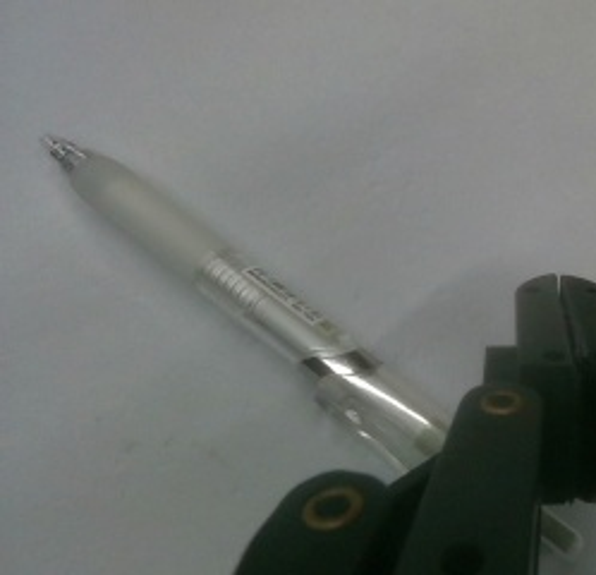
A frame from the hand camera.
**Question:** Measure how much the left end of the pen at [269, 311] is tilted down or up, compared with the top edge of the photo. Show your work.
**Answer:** Ends: left [50, 133]; right [438, 449]
Result: up by 39 degrees

